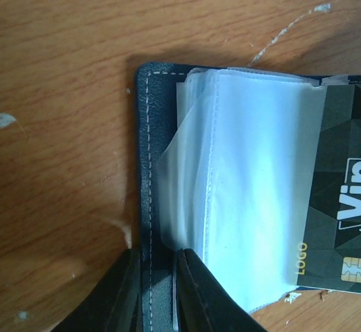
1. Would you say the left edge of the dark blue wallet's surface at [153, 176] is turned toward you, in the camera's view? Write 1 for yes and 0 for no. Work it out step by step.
Normal (right, down, forward): x=0.26, y=0.19, z=-0.95
Result: 1
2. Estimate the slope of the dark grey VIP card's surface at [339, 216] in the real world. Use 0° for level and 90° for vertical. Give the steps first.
Normal (right, down, forward): x=-0.22, y=0.20, z=-0.96
Up: x=0.51, y=0.15, z=-0.85
Result: 43 degrees.
